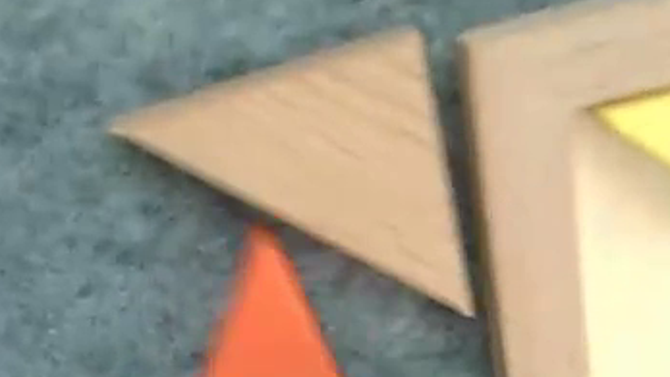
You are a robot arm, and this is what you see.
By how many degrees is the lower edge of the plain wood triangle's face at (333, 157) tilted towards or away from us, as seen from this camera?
16° away
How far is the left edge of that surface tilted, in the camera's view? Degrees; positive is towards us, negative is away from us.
8
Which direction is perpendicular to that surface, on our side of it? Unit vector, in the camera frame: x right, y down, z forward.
[0.13, 0.30, -0.95]
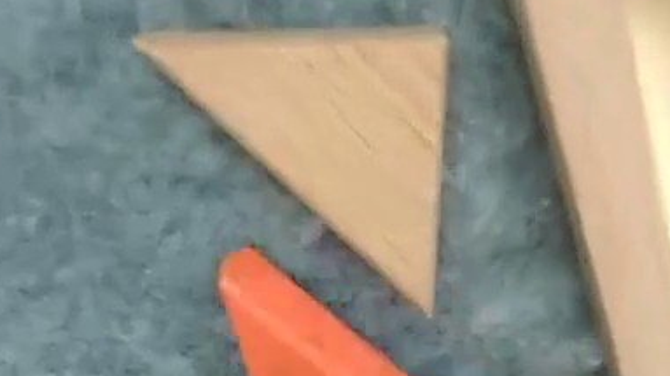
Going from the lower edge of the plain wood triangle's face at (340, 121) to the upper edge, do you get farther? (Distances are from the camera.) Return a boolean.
false
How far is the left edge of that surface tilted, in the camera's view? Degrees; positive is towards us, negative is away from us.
1
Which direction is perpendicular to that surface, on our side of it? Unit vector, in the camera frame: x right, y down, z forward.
[0.01, 0.33, -0.94]
